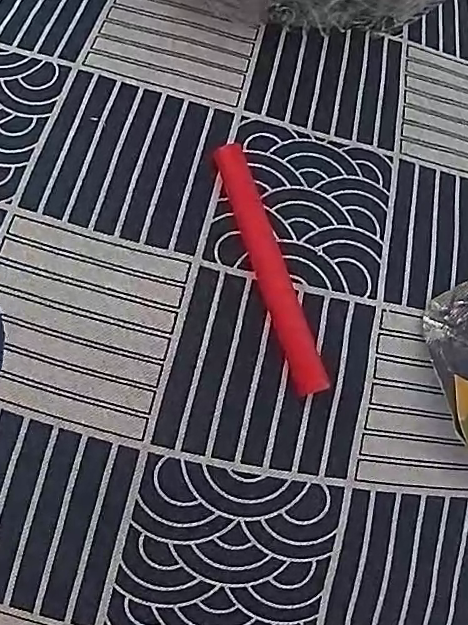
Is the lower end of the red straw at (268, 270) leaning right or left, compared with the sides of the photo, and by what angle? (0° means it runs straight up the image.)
21° right
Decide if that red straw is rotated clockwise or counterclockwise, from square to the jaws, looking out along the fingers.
counterclockwise
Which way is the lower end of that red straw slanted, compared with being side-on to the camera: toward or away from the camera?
toward the camera
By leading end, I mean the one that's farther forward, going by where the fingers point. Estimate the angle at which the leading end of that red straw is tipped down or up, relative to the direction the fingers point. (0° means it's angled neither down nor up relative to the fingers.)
44° up
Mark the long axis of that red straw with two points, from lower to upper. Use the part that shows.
(317, 394) and (221, 145)
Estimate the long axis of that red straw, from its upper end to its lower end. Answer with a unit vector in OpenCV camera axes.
x=0.33, y=0.92, z=-0.22
